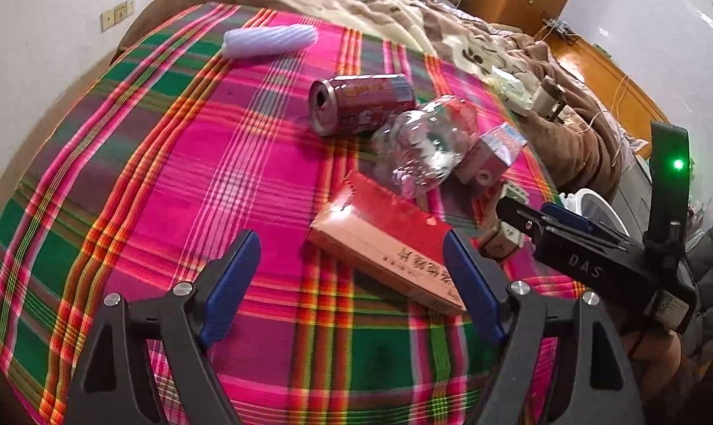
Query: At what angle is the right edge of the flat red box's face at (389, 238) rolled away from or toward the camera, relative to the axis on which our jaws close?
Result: away by 18°
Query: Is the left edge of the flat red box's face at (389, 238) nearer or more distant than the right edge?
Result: nearer
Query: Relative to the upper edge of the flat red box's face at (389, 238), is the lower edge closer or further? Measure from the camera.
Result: closer
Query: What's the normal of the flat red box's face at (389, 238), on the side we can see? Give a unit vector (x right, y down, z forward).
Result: [0.33, -0.51, -0.79]
